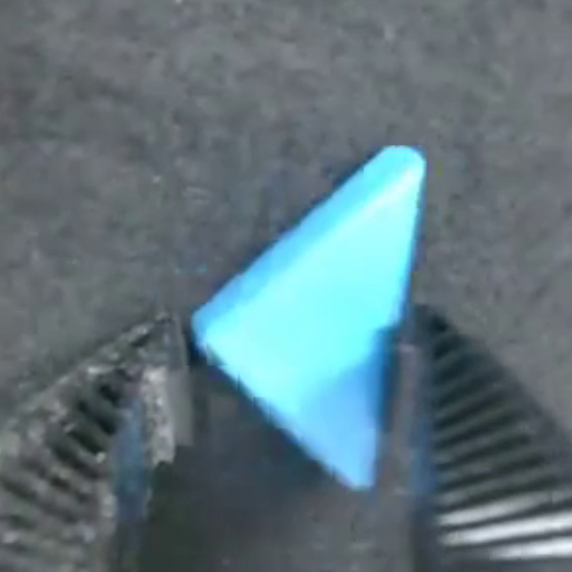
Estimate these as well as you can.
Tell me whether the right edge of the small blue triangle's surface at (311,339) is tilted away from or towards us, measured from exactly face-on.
away from us

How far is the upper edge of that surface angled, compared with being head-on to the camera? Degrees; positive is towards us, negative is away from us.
28

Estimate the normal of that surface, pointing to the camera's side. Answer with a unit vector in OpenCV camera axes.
[0.19, 0.41, -0.89]

